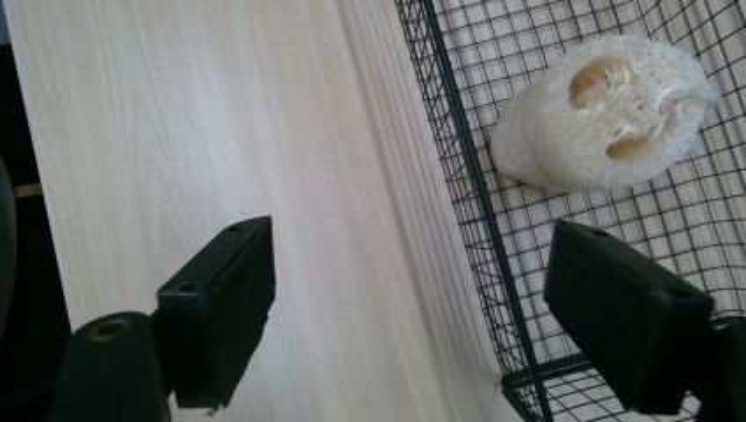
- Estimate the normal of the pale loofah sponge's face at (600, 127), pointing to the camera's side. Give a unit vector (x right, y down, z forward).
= x=-0.23, y=0.07, z=-0.97
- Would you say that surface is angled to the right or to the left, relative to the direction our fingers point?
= to the left
